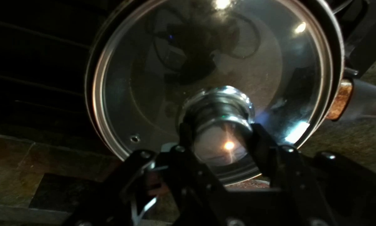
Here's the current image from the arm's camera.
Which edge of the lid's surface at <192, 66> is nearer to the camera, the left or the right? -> The left edge.
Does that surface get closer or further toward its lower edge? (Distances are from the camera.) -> Further.
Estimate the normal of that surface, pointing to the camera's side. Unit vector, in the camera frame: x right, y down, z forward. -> x=0.12, y=0.56, z=-0.82
